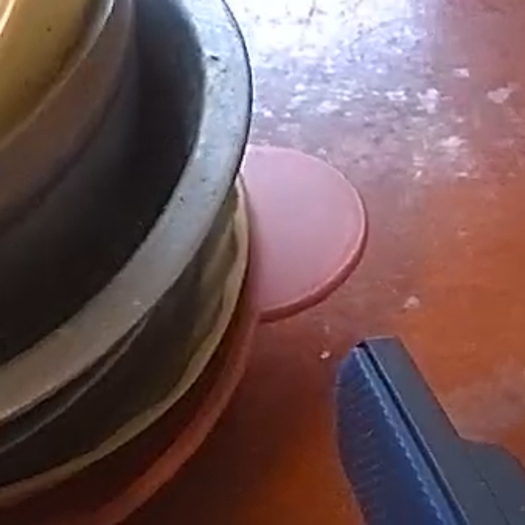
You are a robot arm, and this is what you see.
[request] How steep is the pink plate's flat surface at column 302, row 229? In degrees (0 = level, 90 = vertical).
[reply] 2 deg
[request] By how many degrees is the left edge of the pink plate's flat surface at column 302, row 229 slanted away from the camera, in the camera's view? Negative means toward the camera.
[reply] 16
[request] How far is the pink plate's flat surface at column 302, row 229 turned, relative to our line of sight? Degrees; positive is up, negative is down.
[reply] 42
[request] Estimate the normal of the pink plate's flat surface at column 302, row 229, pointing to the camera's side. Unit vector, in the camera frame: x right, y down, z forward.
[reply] x=-0.23, y=-0.64, z=-0.74
